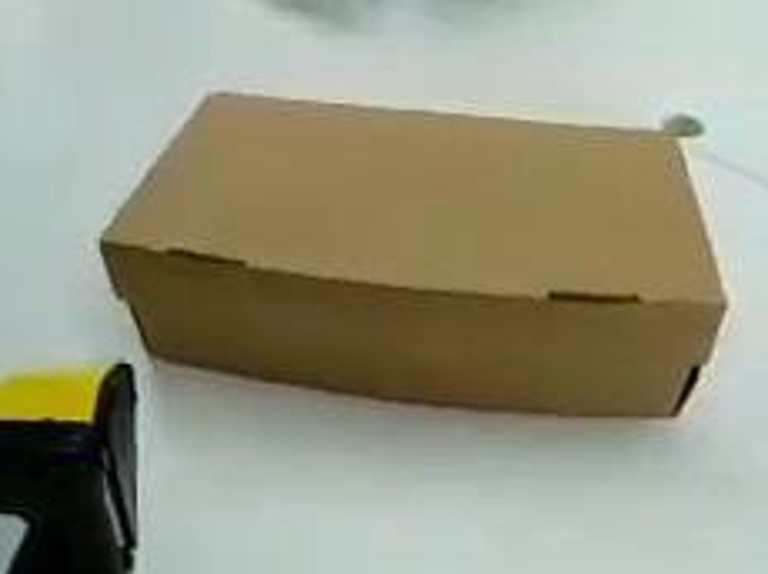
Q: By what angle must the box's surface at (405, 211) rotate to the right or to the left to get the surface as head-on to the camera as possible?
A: Turn it 1 degree right.
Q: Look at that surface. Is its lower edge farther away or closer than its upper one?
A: Closer.
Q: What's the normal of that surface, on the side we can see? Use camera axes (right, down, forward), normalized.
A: (-0.03, -0.72, -0.70)
